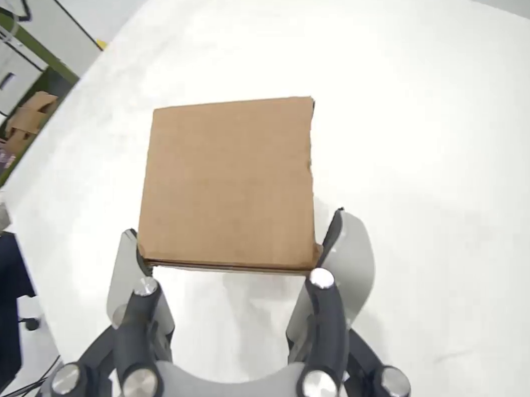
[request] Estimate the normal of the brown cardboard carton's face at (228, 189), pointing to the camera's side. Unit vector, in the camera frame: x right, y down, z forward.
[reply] (-0.03, -0.31, -0.95)
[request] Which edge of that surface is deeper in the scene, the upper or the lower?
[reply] upper
